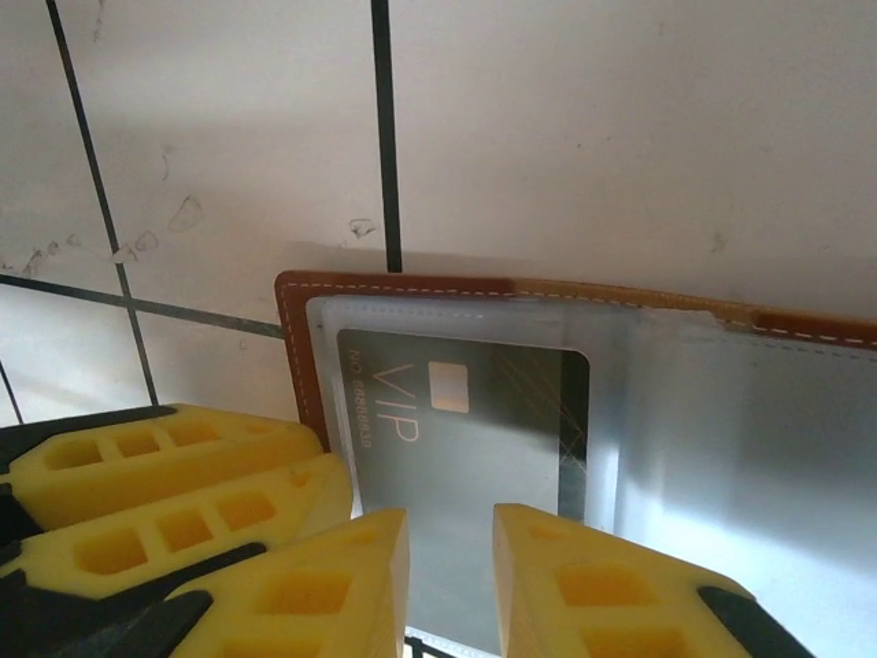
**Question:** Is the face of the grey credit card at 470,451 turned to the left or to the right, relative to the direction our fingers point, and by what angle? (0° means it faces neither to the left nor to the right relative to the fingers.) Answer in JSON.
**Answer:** {"direction": "left", "degrees": 26}

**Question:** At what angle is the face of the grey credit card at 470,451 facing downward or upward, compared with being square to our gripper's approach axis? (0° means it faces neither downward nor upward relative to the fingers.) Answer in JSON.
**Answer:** {"direction": "up", "degrees": 2}

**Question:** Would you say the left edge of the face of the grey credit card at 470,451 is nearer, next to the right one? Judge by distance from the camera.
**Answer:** No.

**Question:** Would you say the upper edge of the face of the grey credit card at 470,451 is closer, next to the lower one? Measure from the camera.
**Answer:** Yes.

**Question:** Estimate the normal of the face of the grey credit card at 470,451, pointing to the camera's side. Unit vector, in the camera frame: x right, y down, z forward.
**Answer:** x=-0.44, y=0.38, z=-0.81

